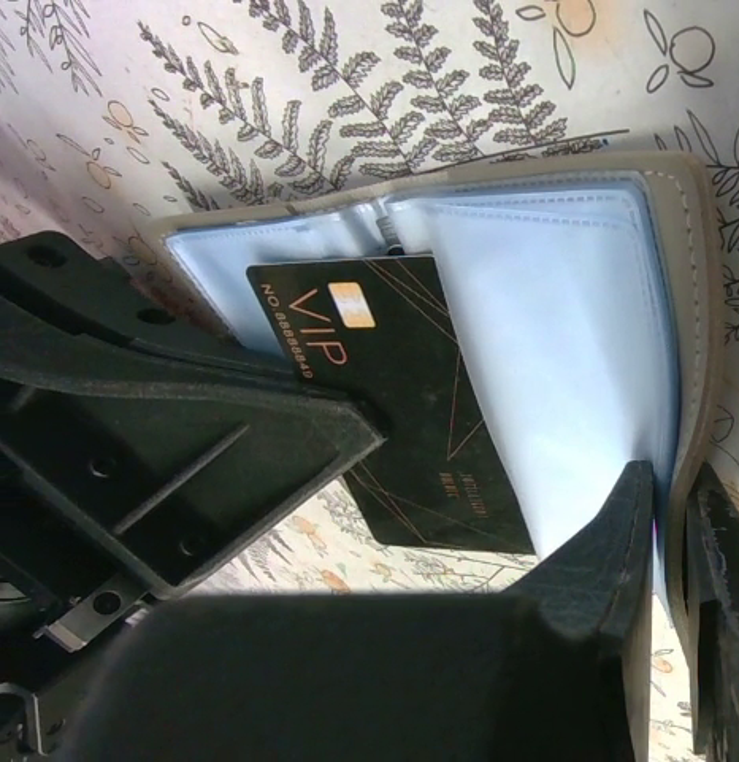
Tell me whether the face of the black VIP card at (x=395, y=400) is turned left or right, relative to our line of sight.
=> left
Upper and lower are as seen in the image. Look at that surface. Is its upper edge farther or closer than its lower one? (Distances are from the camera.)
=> closer
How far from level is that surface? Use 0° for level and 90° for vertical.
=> 14 degrees
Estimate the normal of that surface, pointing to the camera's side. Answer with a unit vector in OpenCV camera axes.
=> (-0.55, 0.52, -0.66)
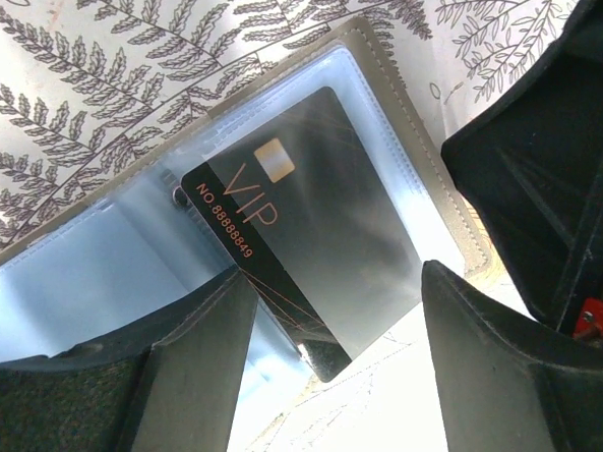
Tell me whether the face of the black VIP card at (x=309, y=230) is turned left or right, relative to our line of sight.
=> right
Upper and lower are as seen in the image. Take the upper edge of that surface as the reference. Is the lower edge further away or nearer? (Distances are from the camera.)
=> further away
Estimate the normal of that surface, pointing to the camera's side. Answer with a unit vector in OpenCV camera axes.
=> (0.38, 0.15, -0.91)
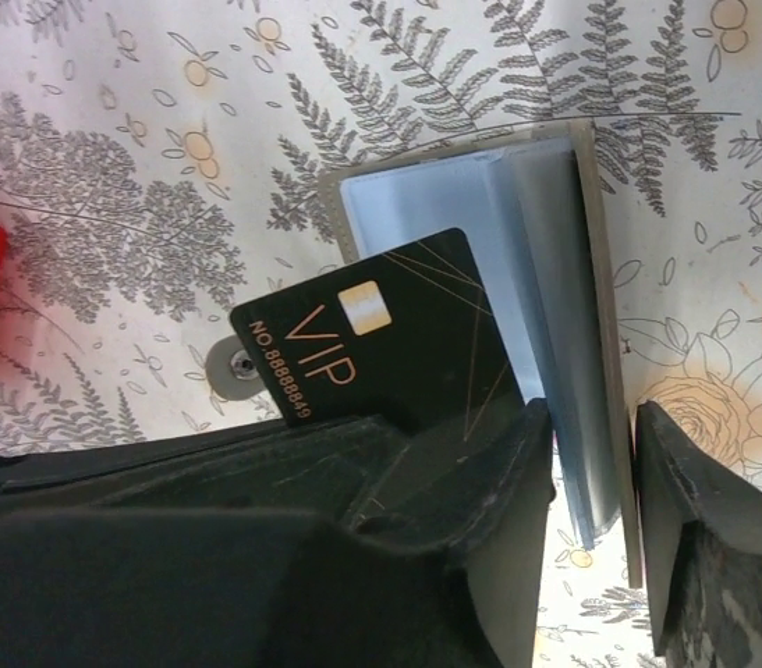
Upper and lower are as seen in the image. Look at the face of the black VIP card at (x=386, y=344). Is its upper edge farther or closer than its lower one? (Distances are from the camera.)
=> closer
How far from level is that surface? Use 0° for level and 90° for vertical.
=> 40 degrees
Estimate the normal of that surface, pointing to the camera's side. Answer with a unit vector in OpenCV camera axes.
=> (0.11, 0.27, -0.96)
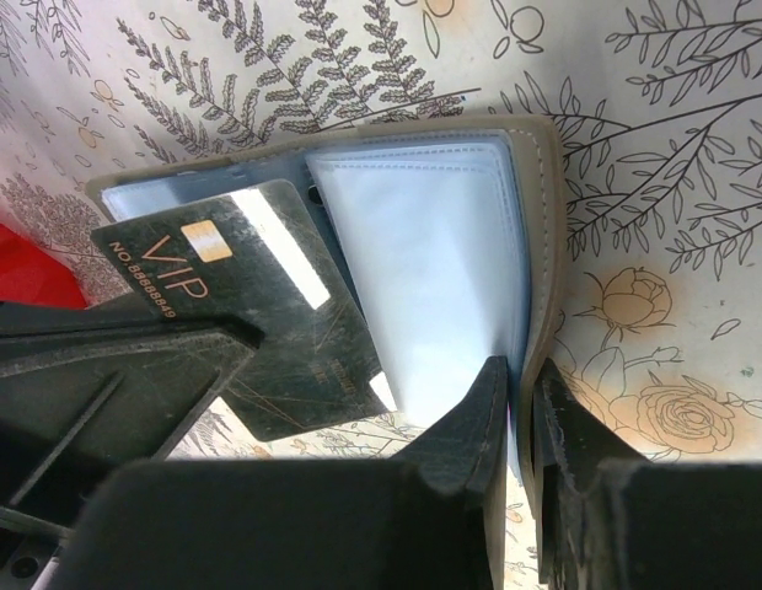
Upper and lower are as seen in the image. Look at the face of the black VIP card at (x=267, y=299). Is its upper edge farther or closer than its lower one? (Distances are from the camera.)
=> closer
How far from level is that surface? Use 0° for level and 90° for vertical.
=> 37 degrees
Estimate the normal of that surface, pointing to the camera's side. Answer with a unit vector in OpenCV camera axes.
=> (-0.05, 0.52, -0.85)
